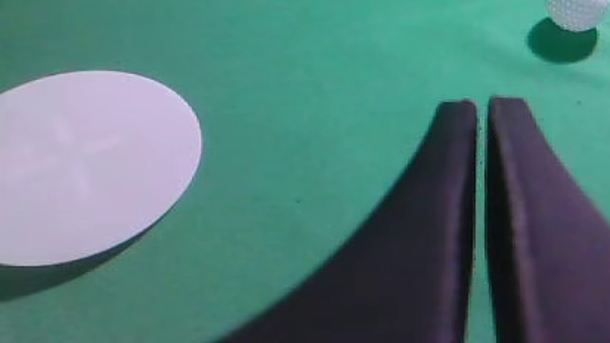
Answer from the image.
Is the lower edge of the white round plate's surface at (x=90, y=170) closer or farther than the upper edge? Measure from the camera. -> Closer.
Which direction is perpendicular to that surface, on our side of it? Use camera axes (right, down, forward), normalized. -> x=-0.03, y=-0.63, z=-0.78
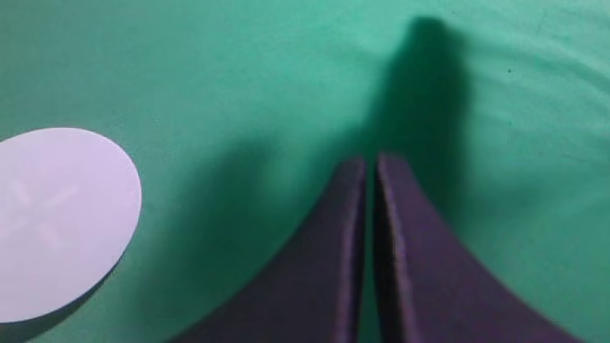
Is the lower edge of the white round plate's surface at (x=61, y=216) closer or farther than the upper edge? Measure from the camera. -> Closer.
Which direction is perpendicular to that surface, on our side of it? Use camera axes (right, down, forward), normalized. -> x=-0.04, y=-0.42, z=-0.90
